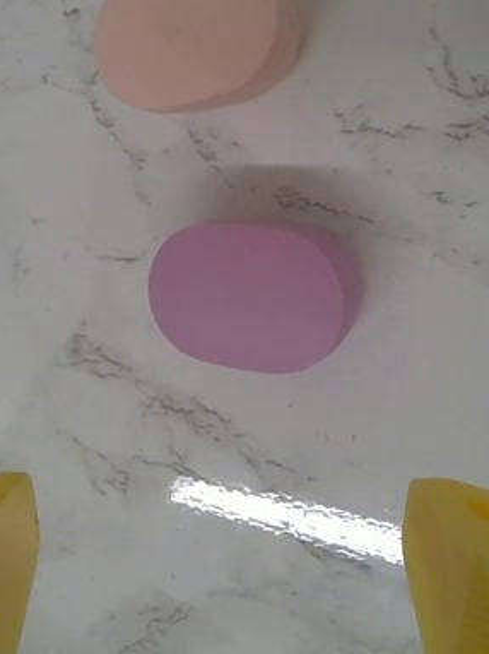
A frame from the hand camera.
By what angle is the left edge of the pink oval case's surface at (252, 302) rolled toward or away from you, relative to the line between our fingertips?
away by 27 degrees

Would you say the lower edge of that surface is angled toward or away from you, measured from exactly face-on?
away

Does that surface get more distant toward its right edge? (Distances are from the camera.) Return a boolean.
false

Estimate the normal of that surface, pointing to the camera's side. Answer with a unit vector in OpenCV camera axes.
(-0.42, 0.26, -0.87)

